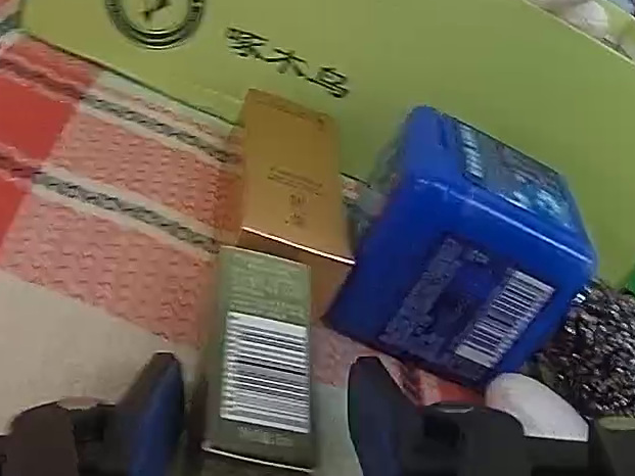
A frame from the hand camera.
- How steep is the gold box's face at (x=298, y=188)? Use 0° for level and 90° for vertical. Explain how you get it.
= Normal (right, down, forward): x=0.38, y=-0.77, z=-0.51
Up: x=0.42, y=-0.74, z=-0.52
Result: 3°.
